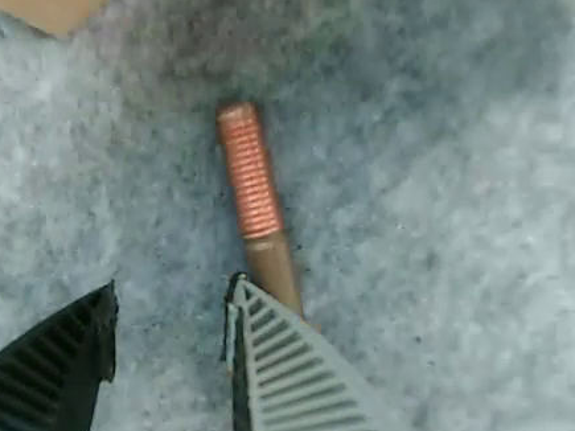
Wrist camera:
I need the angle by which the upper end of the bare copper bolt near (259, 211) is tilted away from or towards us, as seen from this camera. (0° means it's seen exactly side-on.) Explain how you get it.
Ends: upper (234, 104); lower (285, 320)
Axis, lower to upper (right, down, forward): [-0.21, -0.95, -0.21]
Result: Towards by 11 degrees
